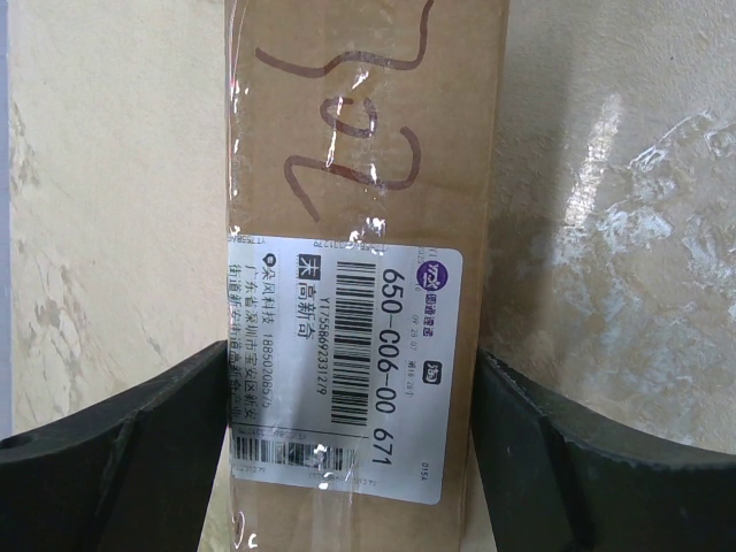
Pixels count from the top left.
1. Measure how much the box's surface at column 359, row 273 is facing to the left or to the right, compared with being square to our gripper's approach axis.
8 degrees left
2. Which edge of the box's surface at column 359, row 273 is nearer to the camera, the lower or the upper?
upper
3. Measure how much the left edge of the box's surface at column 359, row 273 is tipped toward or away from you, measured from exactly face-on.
7 degrees away
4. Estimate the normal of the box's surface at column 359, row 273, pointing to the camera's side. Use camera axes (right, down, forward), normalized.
x=-0.11, y=0.16, z=-0.98
